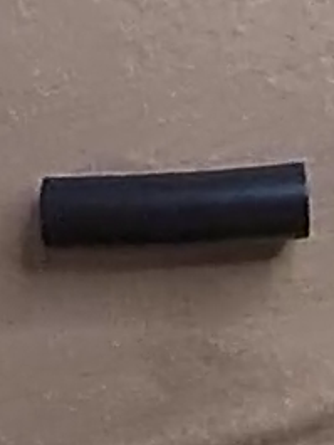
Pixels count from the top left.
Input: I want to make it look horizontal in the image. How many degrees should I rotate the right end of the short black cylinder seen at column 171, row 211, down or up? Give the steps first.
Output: Ends: right column 310, row 199; left column 32, row 215
Result: Turn it 3 deg down
